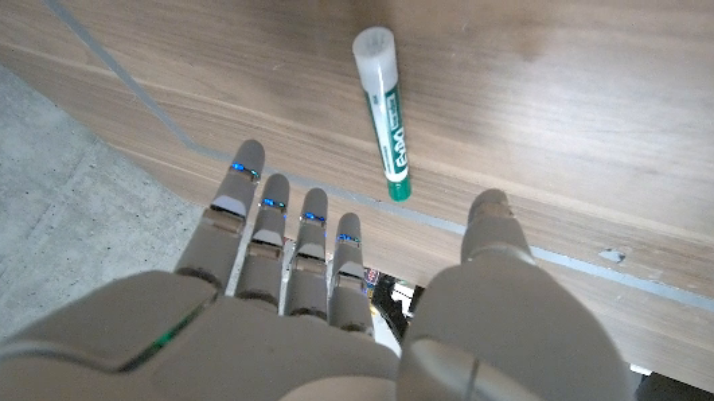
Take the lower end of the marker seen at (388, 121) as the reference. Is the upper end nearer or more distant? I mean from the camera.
nearer
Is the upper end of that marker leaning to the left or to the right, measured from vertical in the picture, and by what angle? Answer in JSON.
{"direction": "left", "degrees": 10}
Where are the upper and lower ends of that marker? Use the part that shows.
(371, 27) and (402, 200)
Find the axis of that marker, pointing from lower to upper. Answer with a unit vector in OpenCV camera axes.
(-0.24, -0.50, -0.83)
